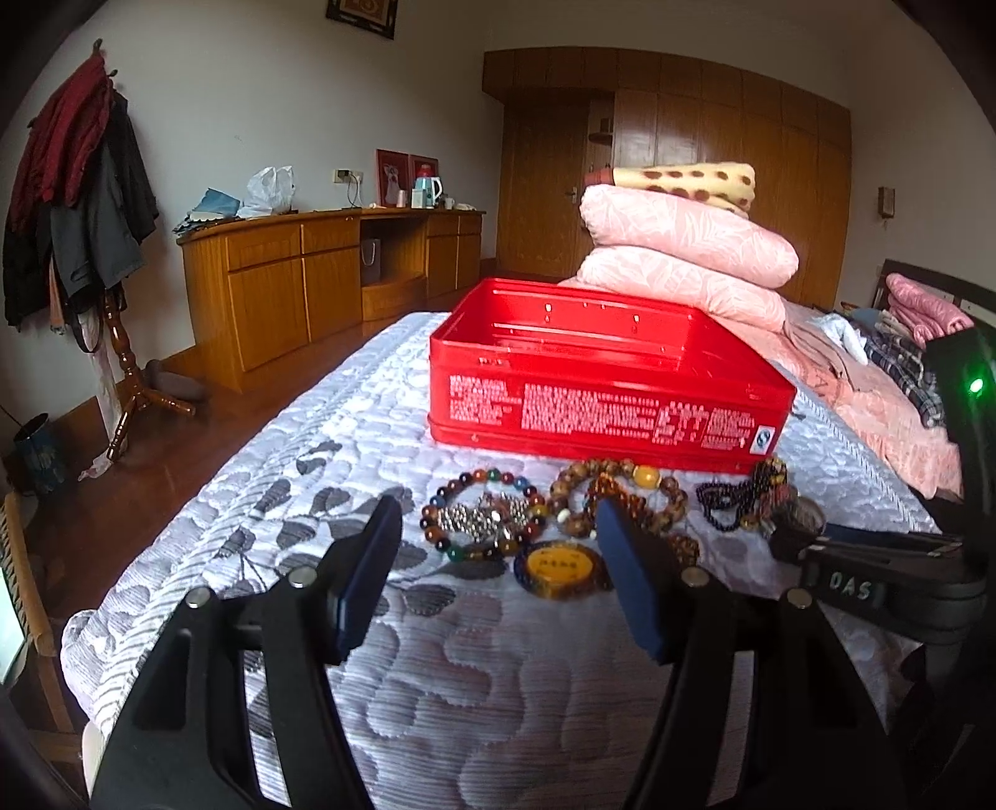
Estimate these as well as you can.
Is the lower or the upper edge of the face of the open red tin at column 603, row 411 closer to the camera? upper
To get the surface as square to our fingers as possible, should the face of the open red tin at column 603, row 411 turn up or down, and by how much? turn it 12 degrees up
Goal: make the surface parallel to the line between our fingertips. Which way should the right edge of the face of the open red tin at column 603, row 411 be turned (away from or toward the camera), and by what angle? turn it 8 degrees away from the camera
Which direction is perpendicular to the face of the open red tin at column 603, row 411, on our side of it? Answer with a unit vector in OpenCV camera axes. x=-0.13, y=0.45, z=-0.88
